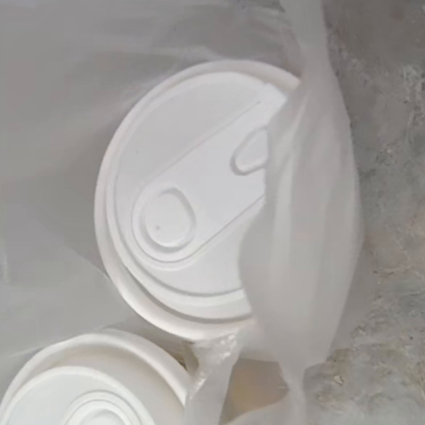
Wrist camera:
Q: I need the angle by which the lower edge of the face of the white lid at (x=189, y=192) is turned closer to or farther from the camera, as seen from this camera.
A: 8 deg closer to the camera.
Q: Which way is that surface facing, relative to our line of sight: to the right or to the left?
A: To the left.
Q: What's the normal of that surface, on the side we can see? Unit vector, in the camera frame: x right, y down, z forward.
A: [-0.13, -0.11, -0.99]
